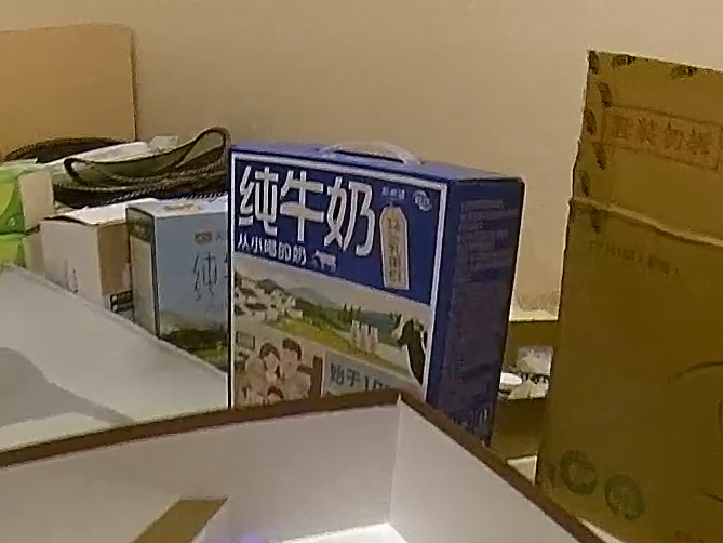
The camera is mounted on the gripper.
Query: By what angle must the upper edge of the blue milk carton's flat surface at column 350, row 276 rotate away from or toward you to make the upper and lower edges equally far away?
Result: Turn it away from me by 9°.
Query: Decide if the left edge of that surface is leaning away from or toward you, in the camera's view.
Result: Away.
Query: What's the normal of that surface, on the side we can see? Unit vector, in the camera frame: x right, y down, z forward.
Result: (-0.66, 0.11, -0.75)
